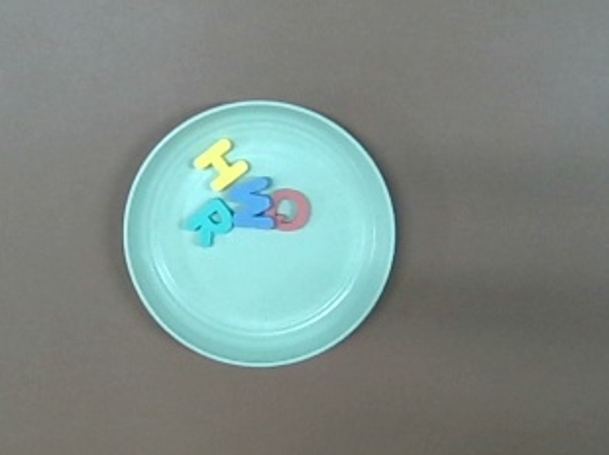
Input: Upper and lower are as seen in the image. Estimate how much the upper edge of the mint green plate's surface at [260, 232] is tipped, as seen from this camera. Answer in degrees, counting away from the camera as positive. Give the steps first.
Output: Normal (right, down, forward): x=0.03, y=0.18, z=-0.98
Result: -11
